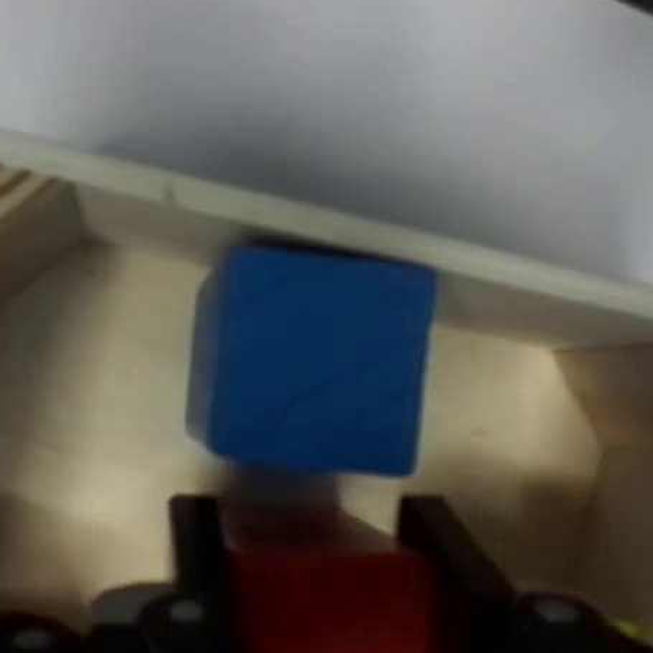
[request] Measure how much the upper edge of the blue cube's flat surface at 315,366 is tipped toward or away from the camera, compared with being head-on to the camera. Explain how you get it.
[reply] Normal (right, down, forward): [0.19, -0.04, -0.98]
Result: 0°
